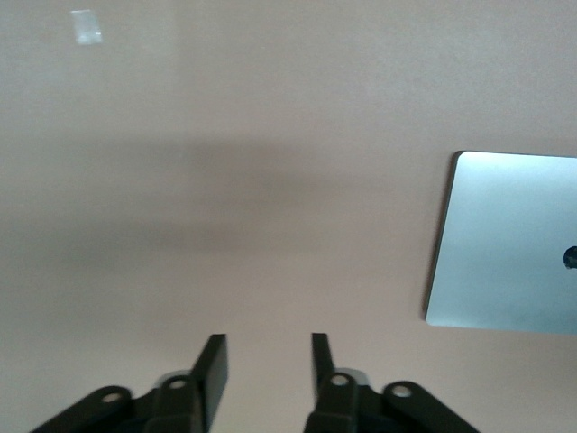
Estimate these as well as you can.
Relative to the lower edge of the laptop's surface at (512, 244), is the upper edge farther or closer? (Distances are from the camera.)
closer

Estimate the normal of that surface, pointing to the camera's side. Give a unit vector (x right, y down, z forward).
(-0.04, 0.31, -0.95)

